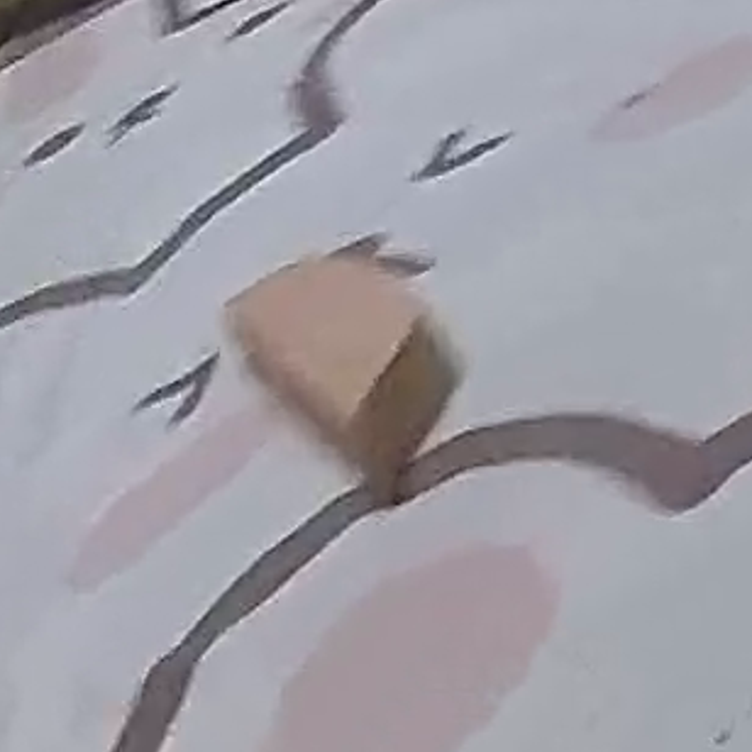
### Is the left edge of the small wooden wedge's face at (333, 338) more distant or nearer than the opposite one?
more distant

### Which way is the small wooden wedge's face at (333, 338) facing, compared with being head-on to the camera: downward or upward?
upward

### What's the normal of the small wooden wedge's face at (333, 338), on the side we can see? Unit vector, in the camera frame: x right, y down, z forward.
(-0.47, -0.78, -0.42)

